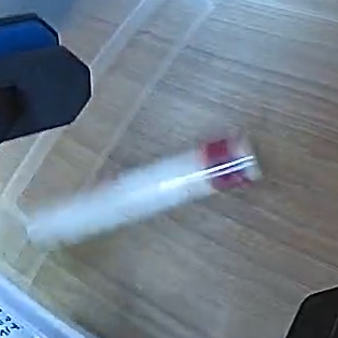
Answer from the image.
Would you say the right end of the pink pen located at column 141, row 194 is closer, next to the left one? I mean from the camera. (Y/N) Y
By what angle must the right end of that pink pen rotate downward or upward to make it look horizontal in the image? turn it downward by 21 degrees
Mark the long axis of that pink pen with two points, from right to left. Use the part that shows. column 254, row 152 and column 29, row 236
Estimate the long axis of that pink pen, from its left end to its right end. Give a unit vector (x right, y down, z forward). (0.90, -0.33, -0.29)
